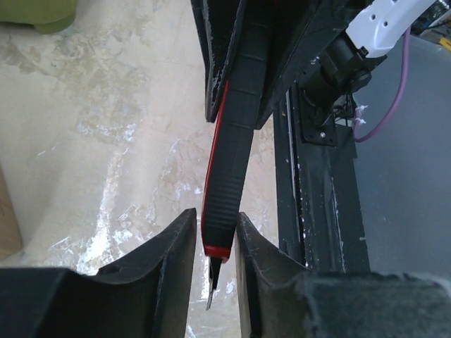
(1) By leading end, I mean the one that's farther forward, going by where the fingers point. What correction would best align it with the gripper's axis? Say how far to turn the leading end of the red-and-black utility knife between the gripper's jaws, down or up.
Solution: turn it 42° down
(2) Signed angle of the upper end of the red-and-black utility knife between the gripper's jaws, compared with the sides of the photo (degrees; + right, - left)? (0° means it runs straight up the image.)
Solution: 10
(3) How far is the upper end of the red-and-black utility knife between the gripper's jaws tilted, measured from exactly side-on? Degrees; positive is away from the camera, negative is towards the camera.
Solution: 4
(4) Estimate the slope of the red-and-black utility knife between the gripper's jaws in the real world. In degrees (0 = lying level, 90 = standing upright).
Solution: 24°
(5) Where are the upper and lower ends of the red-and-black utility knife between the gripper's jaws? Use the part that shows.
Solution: 259,0 and 204,308
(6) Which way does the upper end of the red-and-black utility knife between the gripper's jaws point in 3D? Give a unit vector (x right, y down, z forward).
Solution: [0.17, -0.98, 0.01]
